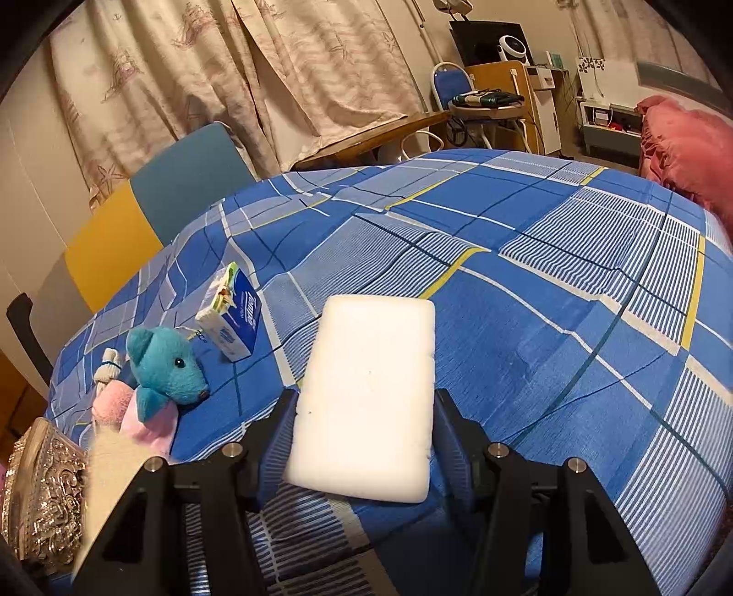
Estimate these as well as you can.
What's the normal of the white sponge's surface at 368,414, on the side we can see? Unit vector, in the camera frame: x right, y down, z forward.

(-0.08, -0.64, -0.77)

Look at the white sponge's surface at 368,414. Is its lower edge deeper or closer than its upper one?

closer

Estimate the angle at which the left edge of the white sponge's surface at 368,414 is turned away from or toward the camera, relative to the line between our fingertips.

5° away

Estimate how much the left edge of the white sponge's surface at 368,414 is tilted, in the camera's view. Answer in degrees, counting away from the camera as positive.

5

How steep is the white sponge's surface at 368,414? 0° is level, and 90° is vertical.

19°

